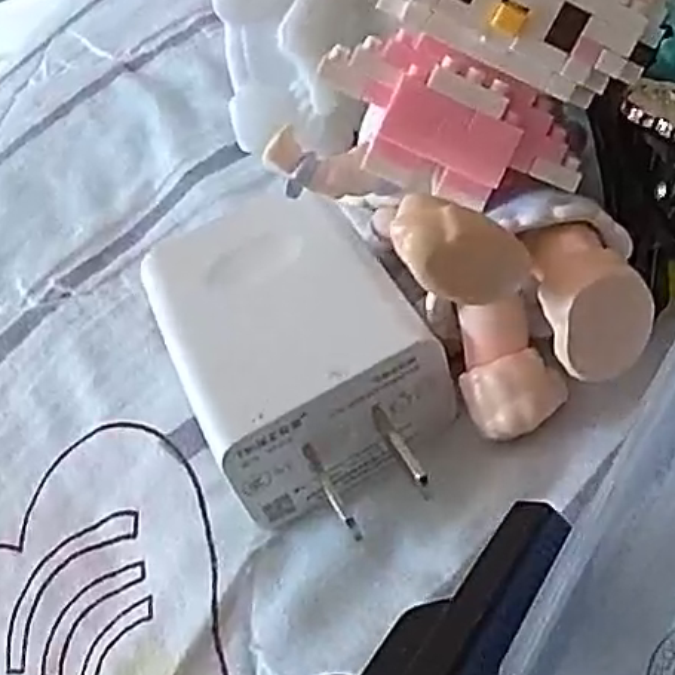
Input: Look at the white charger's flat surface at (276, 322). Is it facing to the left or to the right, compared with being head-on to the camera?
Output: left
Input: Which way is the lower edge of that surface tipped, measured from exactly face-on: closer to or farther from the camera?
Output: closer
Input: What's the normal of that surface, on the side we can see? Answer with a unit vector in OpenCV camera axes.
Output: x=-0.27, y=-0.64, z=-0.72
